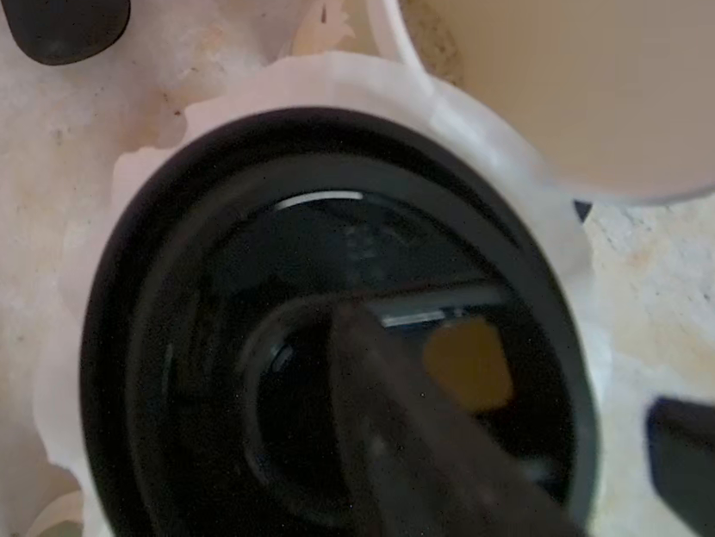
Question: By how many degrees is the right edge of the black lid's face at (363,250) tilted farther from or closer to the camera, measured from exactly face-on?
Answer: 21 degrees farther

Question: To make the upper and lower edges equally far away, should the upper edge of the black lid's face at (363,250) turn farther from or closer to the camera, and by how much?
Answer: Turn it 2 degrees farther from the camera

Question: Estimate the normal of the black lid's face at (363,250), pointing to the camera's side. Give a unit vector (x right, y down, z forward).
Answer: [0.35, 0.06, -0.93]

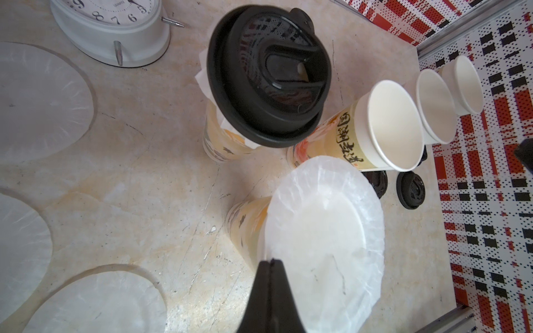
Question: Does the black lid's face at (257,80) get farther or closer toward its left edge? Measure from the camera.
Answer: Closer

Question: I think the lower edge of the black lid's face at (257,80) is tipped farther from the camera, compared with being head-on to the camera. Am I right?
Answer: No

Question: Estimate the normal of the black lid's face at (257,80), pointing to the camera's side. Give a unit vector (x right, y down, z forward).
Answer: [0.43, -0.11, -0.89]

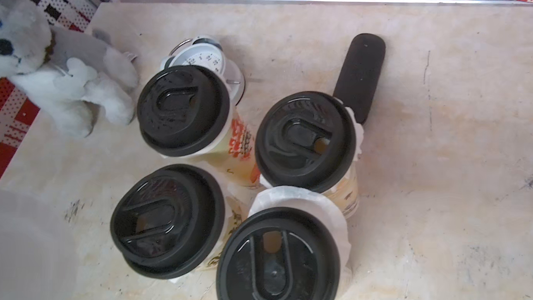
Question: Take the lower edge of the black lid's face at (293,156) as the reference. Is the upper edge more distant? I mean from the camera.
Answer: Yes

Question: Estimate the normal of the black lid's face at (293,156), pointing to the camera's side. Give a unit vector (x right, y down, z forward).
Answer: [-0.41, -0.40, -0.82]

